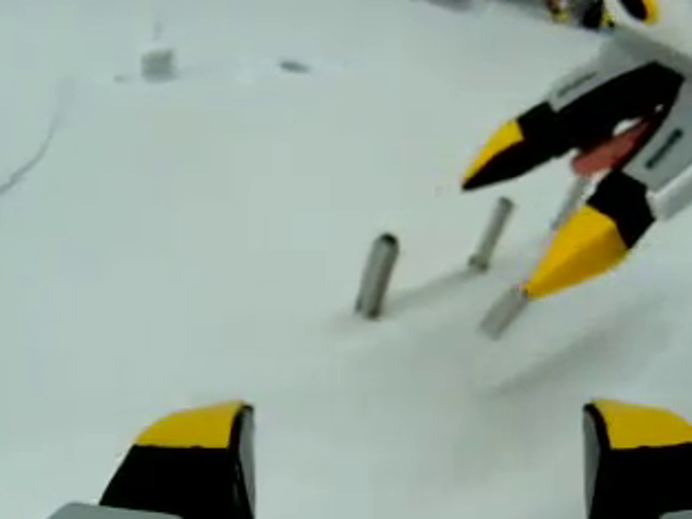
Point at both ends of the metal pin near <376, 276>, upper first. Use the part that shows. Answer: <388, 234> and <365, 317>
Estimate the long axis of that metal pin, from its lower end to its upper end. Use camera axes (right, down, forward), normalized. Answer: [0.16, -0.73, -0.67]
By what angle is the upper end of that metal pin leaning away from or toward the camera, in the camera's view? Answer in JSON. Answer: {"direction": "toward", "degrees": 43}
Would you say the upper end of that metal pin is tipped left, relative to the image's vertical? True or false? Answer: false
